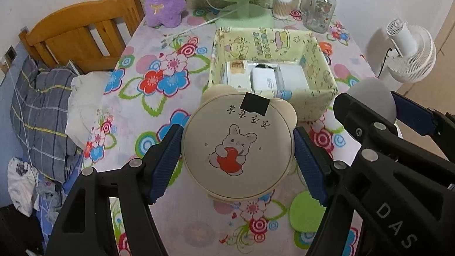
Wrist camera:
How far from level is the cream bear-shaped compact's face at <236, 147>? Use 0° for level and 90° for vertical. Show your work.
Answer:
Normal (right, down, forward): x=-0.04, y=-0.21, z=-0.98
Up: x=-0.03, y=-0.40, z=-0.91
Result: 11°
